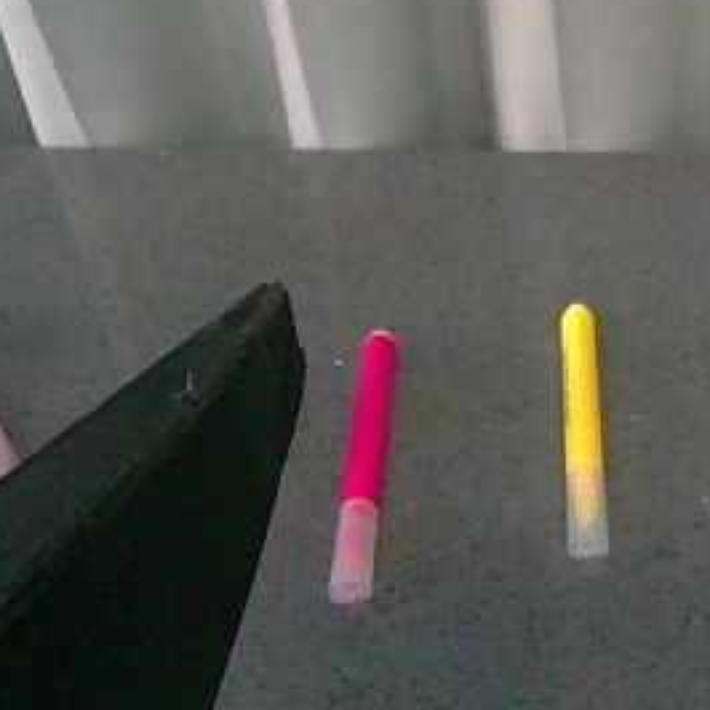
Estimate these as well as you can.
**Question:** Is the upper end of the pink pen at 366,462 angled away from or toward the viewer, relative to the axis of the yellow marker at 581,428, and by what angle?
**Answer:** 2° away.

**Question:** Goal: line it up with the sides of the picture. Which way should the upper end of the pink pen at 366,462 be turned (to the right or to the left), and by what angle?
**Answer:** Turn it 8° left.

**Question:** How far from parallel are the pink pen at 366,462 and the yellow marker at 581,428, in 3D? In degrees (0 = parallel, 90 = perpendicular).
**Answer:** 3°.

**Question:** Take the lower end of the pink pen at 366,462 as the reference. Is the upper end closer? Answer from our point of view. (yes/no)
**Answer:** No.

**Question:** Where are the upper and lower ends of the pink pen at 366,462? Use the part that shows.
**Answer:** 383,332 and 347,602

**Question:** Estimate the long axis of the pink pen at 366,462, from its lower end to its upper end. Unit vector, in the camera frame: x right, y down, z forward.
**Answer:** [0.09, -0.68, 0.72]

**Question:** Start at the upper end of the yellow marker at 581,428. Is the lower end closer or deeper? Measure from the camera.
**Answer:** Closer.

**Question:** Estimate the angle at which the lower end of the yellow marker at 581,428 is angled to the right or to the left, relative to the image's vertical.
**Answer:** 2° right.

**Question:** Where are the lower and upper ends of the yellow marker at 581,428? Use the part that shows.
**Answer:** 586,558 and 577,305

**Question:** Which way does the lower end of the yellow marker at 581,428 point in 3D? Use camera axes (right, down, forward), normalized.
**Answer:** [-0.13, 0.70, -0.70]

